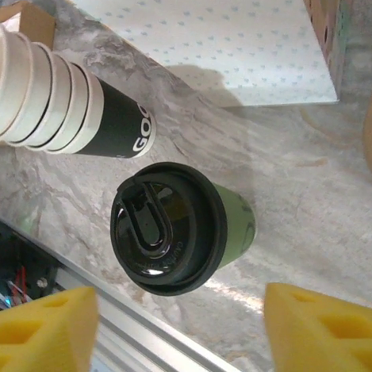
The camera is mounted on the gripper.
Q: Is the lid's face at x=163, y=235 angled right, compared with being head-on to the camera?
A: no
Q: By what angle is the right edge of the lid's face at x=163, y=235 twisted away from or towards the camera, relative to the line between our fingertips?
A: 31° towards
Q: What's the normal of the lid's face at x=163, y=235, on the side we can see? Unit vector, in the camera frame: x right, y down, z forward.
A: (-0.49, -0.09, -0.86)
